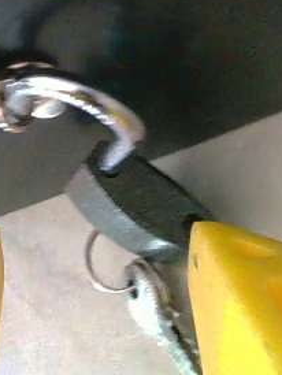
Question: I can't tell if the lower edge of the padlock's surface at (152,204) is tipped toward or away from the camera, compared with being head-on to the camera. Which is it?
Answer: toward the camera

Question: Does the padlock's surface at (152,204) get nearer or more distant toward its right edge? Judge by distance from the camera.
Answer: more distant

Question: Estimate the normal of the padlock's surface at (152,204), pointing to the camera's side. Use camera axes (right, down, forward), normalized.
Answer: [0.53, -0.19, -0.83]

